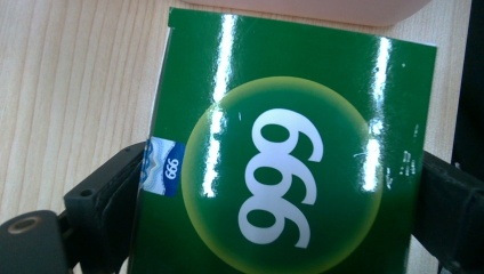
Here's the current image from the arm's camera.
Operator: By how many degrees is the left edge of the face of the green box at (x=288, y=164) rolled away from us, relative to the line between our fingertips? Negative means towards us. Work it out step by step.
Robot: Normal (right, down, forward): (-0.02, -0.03, -1.00)
Line between the fingertips: (1.00, 0.00, 0.00)
Result: 1
